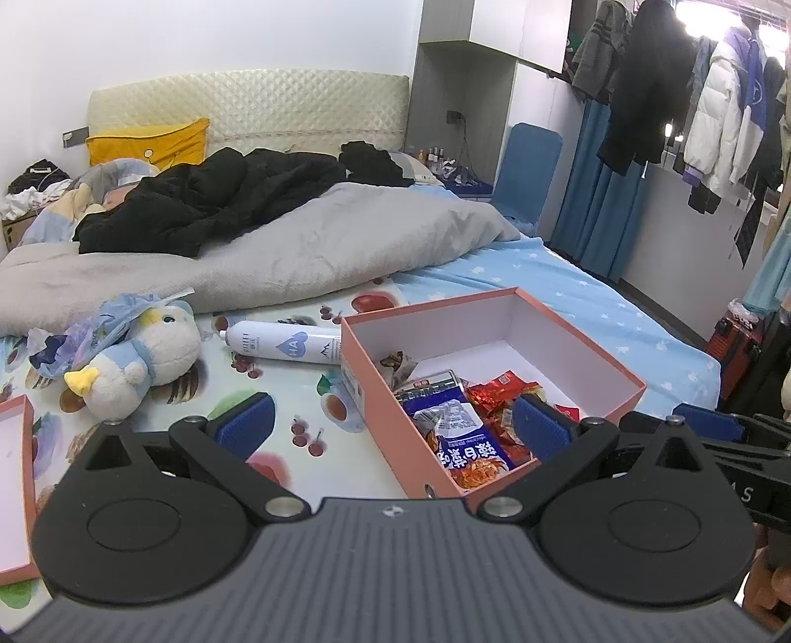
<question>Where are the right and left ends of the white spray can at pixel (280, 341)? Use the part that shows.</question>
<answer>(341, 347) and (219, 334)</answer>
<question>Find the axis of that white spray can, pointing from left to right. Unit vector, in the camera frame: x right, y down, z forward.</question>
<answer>(0.99, 0.09, 0.08)</answer>
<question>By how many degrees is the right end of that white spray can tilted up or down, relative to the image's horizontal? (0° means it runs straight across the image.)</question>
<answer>down by 6 deg</answer>
